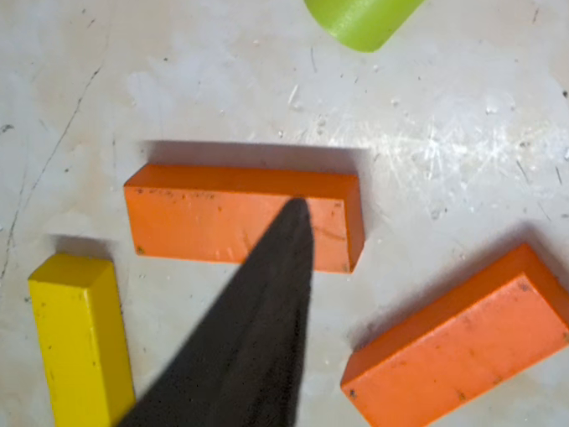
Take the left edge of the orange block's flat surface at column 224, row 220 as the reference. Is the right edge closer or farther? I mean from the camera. Closer.
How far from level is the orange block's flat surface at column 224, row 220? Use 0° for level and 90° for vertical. 1 deg.
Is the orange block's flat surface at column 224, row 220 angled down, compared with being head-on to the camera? Yes.
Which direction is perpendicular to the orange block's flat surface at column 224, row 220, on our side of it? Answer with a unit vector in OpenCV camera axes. (-0.39, 0.57, -0.72)
